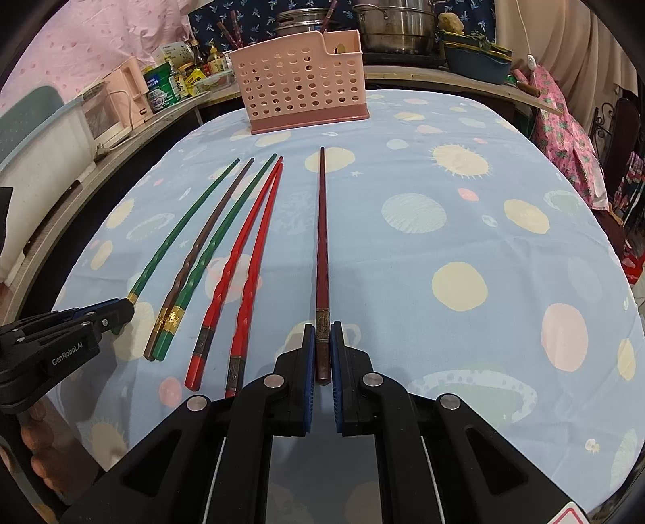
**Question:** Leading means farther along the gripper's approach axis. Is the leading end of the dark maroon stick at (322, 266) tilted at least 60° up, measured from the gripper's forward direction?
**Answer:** no

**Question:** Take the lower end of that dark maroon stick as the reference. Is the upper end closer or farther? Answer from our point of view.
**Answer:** farther

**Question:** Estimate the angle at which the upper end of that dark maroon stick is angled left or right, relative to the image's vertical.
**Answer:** 0°

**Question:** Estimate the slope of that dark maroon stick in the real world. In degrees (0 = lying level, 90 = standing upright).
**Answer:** 0°

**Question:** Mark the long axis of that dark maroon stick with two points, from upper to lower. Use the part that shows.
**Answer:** (322, 147) and (322, 385)

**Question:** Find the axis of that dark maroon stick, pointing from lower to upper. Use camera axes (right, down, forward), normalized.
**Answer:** [0.00, -0.77, 0.64]

